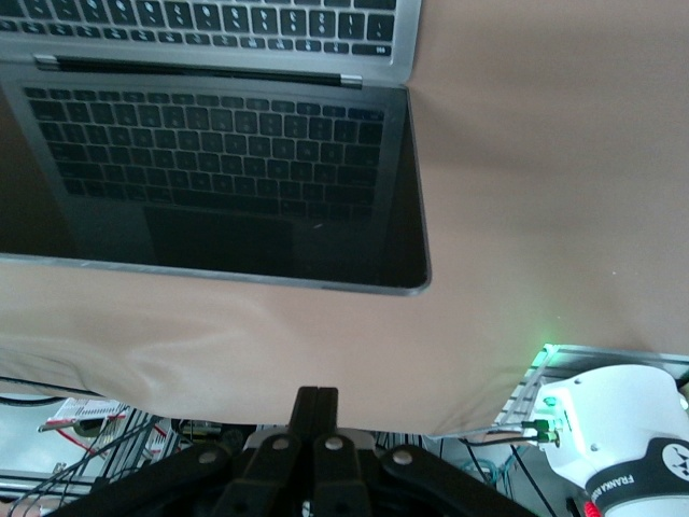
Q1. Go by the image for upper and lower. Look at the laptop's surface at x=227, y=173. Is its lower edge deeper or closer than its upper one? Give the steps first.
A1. Normal (right, down, forward): x=0.04, y=-0.75, z=-0.66
Result: closer

